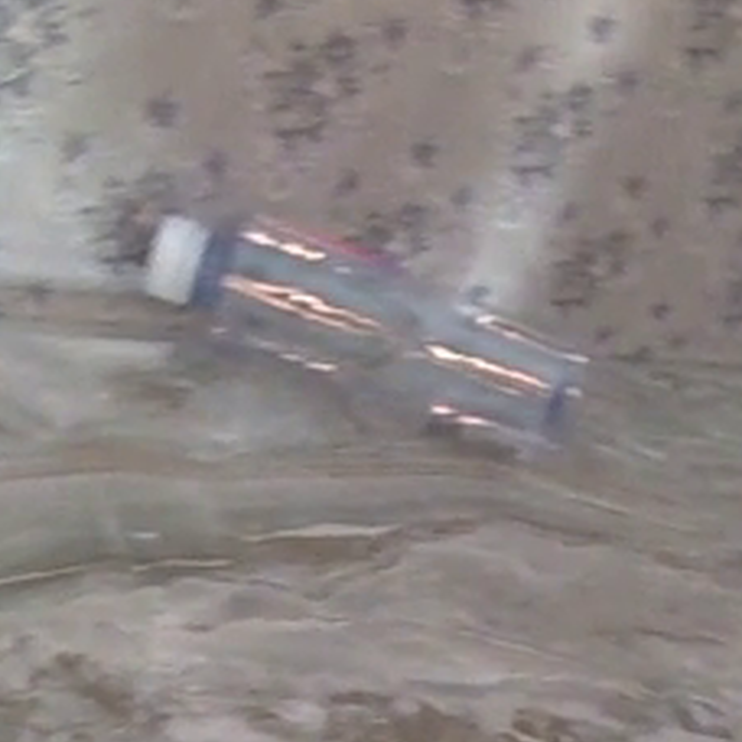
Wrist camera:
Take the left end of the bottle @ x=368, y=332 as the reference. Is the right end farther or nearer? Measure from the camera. farther
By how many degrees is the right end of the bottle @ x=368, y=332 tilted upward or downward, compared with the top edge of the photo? downward by 24 deg
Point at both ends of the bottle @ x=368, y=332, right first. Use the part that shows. x=570, y=423 and x=156, y=236
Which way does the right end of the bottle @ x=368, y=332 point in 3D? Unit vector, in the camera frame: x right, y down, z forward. x=0.84, y=0.35, z=0.41
